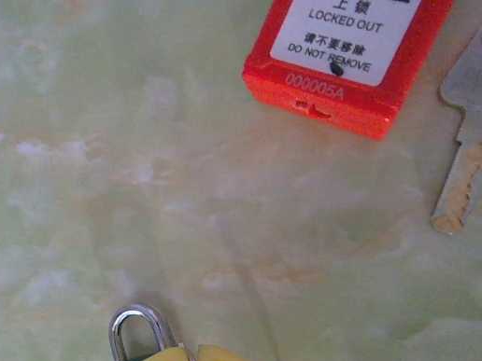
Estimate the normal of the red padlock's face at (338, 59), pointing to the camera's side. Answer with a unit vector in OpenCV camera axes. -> [-0.23, -0.13, -0.96]
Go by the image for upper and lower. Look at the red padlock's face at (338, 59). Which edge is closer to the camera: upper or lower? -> the lower edge
